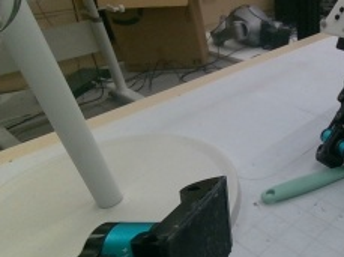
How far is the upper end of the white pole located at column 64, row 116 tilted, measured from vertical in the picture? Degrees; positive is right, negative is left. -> -27
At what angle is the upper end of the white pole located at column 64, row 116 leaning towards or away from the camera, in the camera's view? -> 23 degrees towards the camera
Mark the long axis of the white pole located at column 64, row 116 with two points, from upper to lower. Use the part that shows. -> column 3, row 1 and column 110, row 207
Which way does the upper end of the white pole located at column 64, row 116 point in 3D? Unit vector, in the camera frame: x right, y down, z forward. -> (-0.21, -0.87, -0.45)
